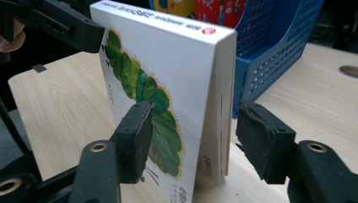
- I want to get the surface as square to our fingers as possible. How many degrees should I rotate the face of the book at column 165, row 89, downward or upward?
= turn it 12° upward
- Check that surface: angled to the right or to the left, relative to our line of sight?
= to the left
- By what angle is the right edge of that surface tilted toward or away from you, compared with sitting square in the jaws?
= 43° toward me
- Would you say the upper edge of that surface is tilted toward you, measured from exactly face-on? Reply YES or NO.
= YES
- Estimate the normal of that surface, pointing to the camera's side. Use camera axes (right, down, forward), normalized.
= [-0.68, 0.36, -0.64]
